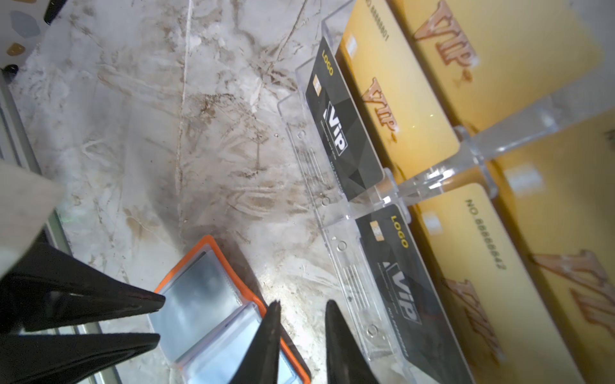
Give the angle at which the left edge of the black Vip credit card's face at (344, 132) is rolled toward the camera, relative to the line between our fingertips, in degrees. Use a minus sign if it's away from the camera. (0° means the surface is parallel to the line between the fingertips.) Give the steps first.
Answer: Normal (right, down, forward): (-0.92, 0.26, -0.30)
Line between the fingertips: (1.00, 0.00, 0.03)
Result: -68
